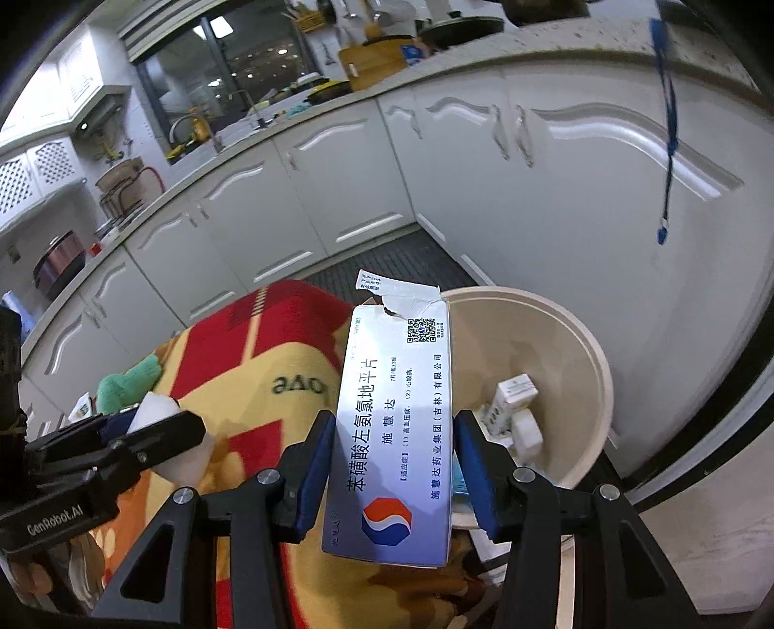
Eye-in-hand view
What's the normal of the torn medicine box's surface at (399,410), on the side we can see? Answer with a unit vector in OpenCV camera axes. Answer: [-0.21, -0.59, -0.78]
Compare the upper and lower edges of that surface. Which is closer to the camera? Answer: Lower.
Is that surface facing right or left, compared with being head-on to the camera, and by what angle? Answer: Left by 10 deg.
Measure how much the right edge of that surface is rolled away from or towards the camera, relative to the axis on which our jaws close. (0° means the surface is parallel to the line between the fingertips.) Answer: Towards by 12 deg.
